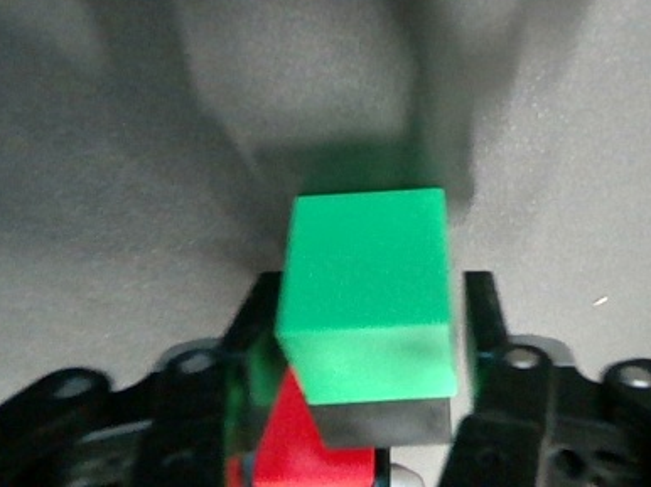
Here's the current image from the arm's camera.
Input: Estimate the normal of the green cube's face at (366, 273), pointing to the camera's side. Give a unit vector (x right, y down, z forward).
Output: x=-0.14, y=-0.63, z=-0.76
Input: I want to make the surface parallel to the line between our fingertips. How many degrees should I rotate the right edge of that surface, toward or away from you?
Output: Turn it 2 degrees away from me.
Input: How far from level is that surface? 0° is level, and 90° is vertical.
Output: 85 degrees.
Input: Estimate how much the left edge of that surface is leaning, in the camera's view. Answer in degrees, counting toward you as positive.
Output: -7
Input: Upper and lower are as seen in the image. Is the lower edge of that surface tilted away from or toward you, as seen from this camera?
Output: Toward me.
